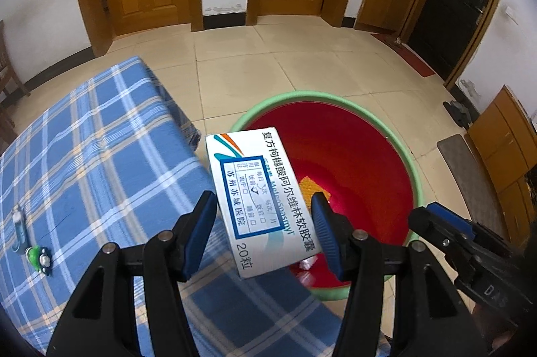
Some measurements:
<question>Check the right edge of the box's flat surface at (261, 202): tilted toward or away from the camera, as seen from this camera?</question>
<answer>away</answer>
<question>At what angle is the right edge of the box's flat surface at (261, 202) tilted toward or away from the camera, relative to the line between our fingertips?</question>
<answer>12 degrees away</answer>
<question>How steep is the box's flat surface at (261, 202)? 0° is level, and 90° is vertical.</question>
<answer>8 degrees</answer>
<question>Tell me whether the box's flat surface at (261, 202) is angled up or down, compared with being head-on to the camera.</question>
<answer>up</answer>
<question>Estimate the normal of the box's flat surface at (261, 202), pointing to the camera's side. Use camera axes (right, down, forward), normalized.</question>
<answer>(0.24, -0.39, -0.89)</answer>
